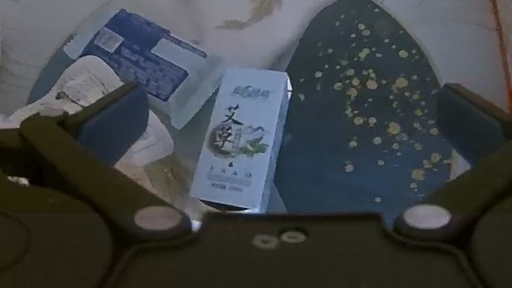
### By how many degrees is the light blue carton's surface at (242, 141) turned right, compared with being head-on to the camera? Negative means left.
-9

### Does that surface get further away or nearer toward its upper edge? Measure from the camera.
Further away.

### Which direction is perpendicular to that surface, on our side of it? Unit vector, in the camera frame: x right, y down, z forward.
(-0.12, -0.42, -0.90)

